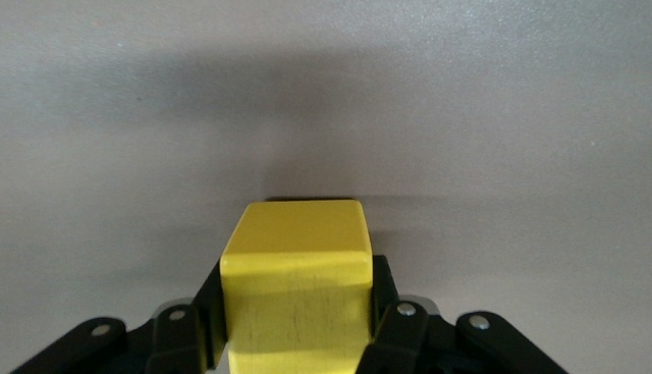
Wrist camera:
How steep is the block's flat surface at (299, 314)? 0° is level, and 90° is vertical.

7°

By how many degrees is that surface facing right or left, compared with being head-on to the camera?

left by 4°

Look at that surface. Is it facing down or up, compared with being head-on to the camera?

down

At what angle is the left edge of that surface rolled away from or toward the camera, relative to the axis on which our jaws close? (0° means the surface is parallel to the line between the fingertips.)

0°

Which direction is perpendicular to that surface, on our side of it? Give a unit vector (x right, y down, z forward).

(0.00, 0.24, -0.97)

